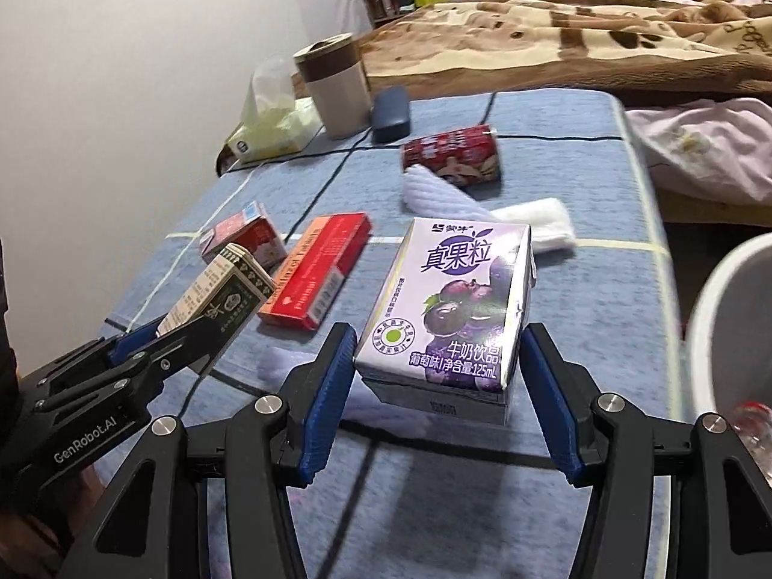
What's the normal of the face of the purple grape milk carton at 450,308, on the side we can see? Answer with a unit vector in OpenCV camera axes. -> x=-0.28, y=-0.60, z=-0.75
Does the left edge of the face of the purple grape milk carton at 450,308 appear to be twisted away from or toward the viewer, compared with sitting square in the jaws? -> away from the viewer
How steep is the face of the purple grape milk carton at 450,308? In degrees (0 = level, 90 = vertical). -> 4°
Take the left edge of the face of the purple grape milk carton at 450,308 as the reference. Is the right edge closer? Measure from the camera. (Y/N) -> Y
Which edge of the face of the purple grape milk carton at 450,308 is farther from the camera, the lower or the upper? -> the upper edge
